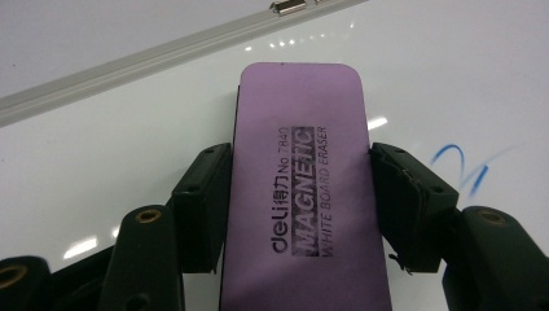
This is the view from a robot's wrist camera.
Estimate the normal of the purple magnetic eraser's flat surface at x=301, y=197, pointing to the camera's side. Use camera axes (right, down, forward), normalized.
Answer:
[0.01, -0.41, -0.91]
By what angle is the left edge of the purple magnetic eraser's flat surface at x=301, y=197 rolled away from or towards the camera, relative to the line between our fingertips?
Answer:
0 degrees.
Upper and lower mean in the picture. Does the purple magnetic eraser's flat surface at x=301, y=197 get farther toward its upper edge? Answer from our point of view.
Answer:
Yes.
